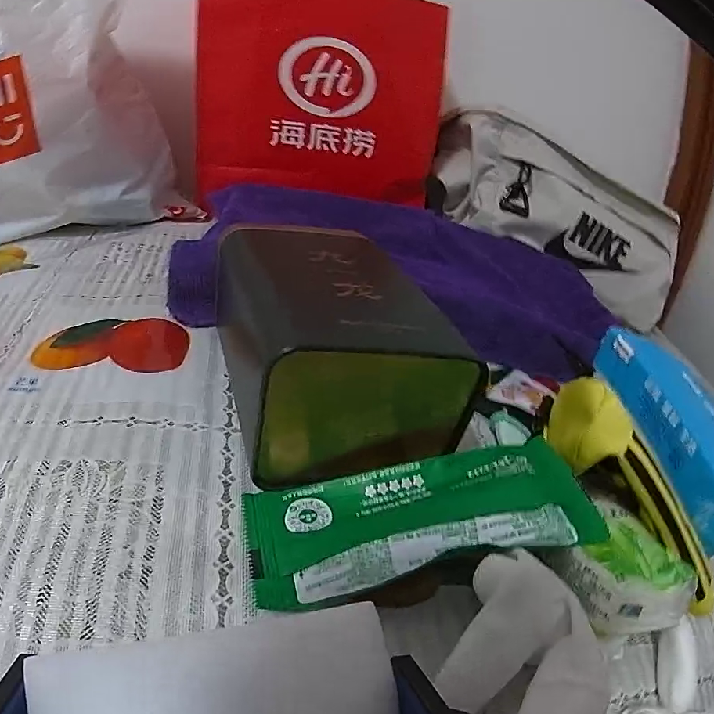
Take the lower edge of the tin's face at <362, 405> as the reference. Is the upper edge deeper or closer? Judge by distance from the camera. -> Closer
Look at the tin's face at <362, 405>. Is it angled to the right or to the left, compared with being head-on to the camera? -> To the right
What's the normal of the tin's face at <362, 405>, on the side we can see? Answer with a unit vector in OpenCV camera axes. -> x=0.31, y=0.54, z=-0.78
